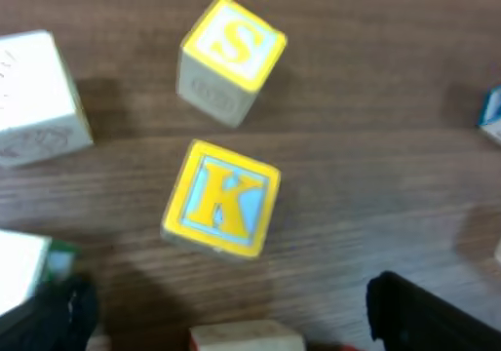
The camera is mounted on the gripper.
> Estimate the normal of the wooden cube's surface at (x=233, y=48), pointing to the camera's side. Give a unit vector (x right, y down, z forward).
(0.25, -0.26, -0.93)
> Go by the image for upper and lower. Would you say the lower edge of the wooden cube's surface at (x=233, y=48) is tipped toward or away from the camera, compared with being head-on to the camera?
toward
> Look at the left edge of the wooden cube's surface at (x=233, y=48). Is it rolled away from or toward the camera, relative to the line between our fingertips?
toward
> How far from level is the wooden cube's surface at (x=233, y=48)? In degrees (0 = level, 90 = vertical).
1°
